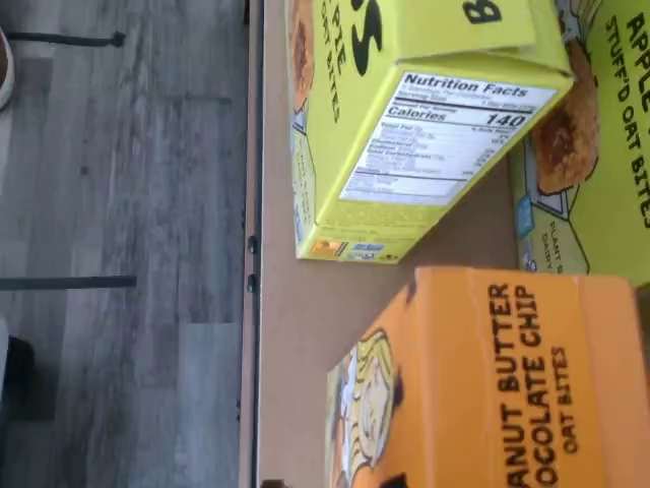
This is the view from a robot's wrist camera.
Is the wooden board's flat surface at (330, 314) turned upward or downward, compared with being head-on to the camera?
upward
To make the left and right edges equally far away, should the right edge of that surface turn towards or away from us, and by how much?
turn it 6° towards us
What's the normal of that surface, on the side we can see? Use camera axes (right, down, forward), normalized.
(0.10, -0.35, -0.93)
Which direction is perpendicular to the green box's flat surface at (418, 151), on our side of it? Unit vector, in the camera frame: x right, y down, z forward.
(0.00, 0.94, -0.35)
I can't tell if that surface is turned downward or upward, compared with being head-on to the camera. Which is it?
downward
